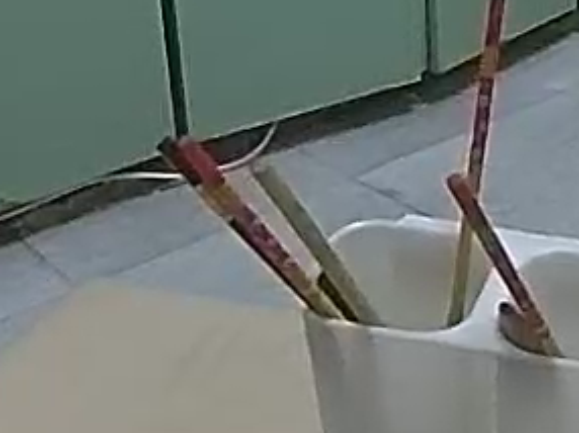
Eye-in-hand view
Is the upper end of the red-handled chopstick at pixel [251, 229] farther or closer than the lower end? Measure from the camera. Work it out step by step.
Ends: upper [170, 137]; lower [332, 320]
Axis, lower to upper (right, down, forward): x=-0.52, y=-0.62, z=-0.59
Result: closer
